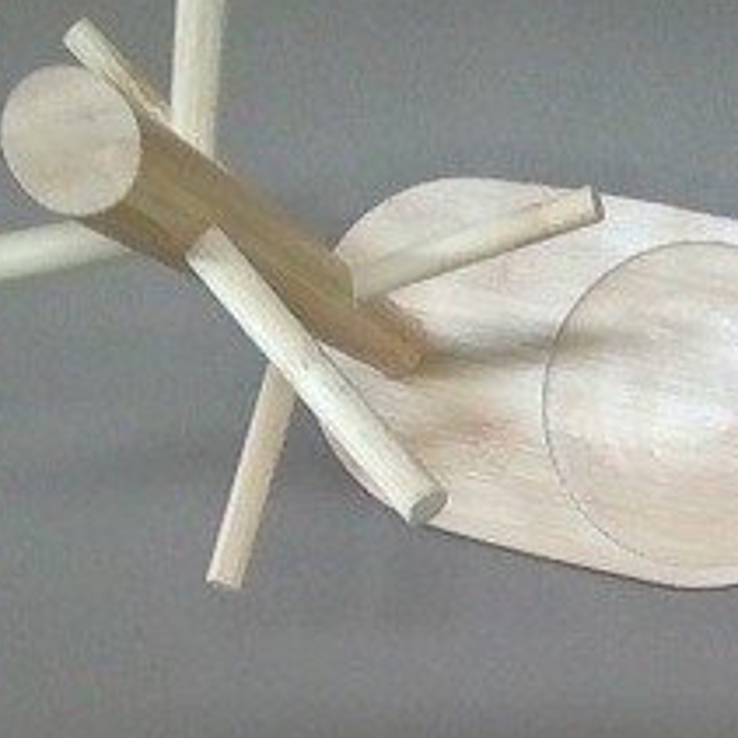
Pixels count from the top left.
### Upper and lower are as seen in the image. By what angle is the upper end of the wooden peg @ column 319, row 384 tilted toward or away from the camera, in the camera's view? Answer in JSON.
{"direction": "away", "degrees": 34}

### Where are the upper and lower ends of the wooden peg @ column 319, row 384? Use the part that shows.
column 197, row 238 and column 431, row 516

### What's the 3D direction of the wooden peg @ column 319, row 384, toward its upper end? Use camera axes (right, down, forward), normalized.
(-0.55, -0.64, 0.54)

